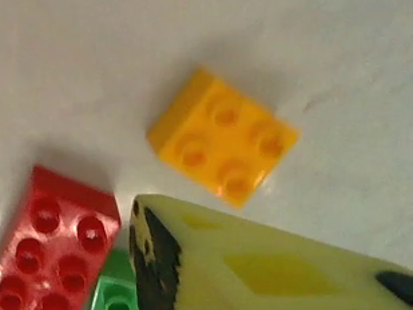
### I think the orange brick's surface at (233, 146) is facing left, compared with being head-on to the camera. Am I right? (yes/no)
no

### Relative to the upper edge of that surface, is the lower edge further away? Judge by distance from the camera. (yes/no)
yes

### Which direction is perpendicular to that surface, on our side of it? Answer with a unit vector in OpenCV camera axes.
(0.22, 0.33, -0.92)

